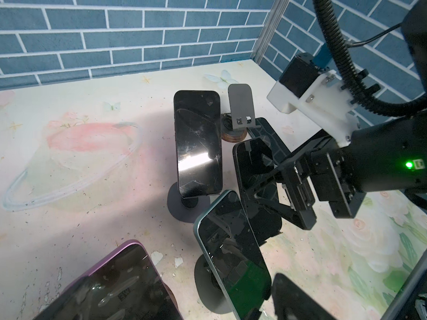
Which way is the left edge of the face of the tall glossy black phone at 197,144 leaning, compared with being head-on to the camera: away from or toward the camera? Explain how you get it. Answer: Normal (right, down, forward): (0.32, -0.02, -0.95)
Result: toward the camera
